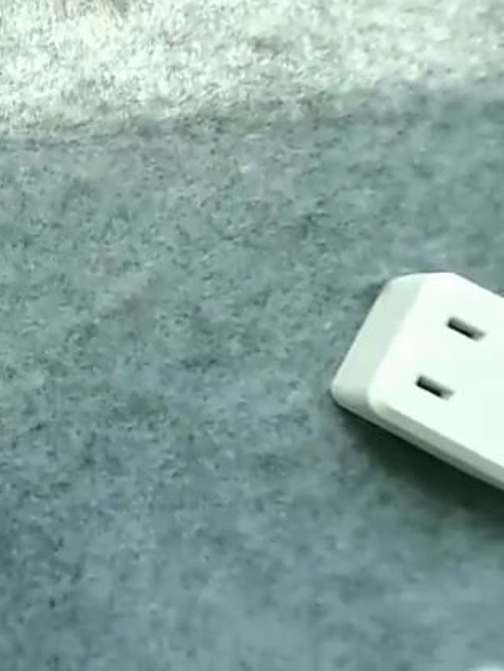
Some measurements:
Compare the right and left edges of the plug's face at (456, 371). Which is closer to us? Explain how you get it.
Normal (right, down, forward): (0.20, -0.02, -0.98)
Result: the left edge
